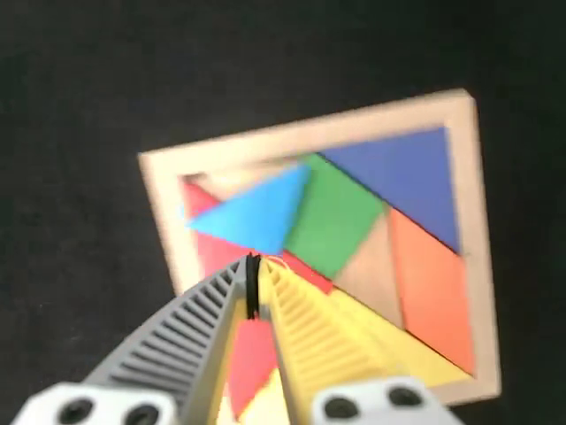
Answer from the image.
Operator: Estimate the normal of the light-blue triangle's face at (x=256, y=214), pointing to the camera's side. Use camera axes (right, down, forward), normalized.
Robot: [0.06, 0.12, -0.99]
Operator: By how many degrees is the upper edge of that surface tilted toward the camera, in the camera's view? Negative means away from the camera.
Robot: 7
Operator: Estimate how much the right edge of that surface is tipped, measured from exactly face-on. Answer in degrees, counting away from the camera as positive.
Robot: 0
